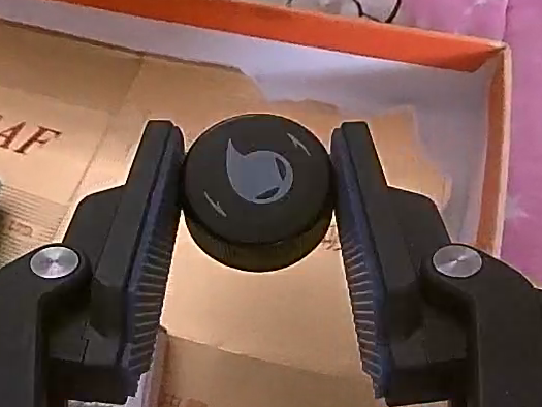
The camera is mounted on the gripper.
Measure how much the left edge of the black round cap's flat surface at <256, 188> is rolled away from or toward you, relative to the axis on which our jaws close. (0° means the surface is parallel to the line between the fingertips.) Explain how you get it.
Normal (right, down, forward): x=0.00, y=-0.27, z=-0.96
Line between the fingertips: x=1.00, y=0.00, z=0.02
Result: 1° away from me

